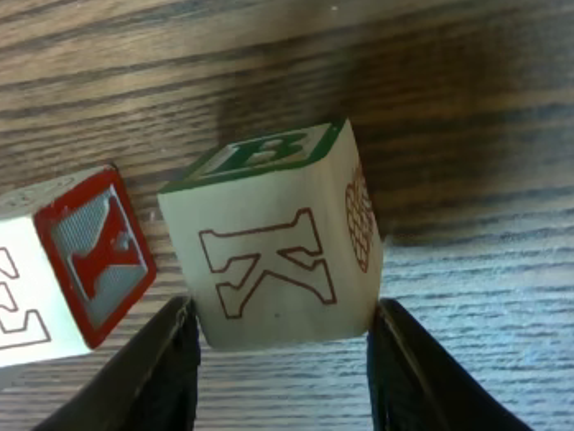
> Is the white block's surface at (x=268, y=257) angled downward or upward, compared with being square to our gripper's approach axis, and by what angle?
Up by 11 degrees
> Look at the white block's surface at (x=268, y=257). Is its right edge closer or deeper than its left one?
Closer
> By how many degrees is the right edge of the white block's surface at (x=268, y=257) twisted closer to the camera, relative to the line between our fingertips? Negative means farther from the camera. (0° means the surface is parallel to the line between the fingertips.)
11
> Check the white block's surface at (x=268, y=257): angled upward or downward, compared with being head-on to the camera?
Down
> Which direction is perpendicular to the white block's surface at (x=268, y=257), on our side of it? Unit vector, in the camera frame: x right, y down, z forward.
x=-0.19, y=0.37, z=-0.91
